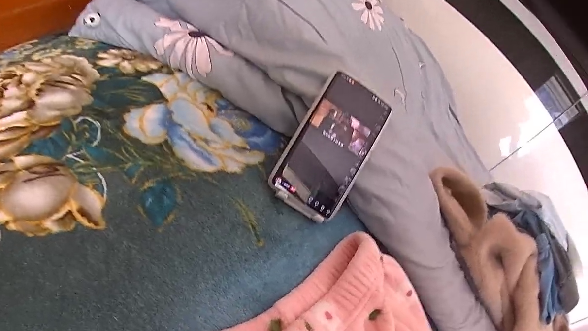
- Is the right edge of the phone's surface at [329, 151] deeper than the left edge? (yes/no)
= Yes
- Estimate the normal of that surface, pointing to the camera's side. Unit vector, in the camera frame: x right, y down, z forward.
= [0.17, -0.07, -0.98]
